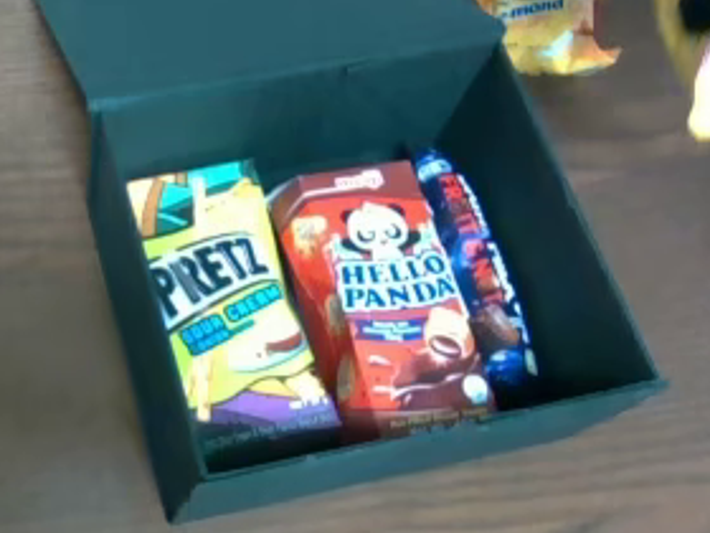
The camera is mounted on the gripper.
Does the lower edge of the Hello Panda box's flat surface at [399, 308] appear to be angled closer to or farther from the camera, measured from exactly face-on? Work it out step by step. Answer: Normal (right, down, forward): [0.35, -0.49, -0.80]
Result: closer
